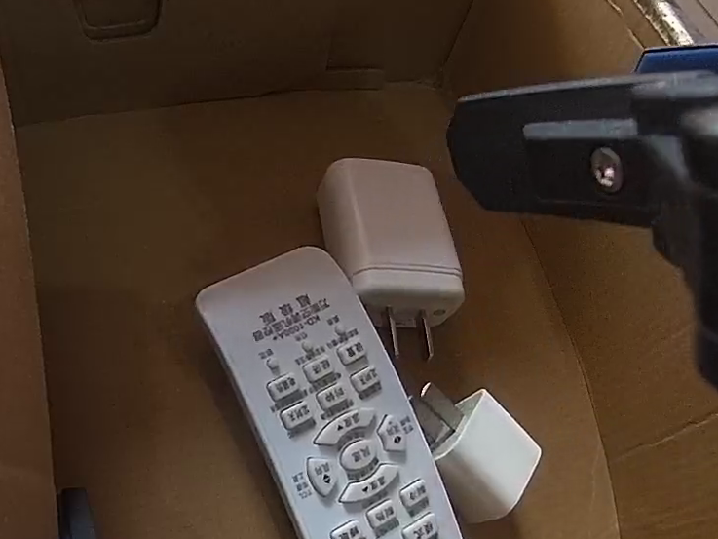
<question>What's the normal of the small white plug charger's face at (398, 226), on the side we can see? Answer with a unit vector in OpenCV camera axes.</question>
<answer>[0.33, -0.47, -0.82]</answer>
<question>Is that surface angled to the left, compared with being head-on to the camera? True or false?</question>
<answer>false</answer>
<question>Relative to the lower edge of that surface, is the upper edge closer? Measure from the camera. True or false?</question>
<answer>false</answer>
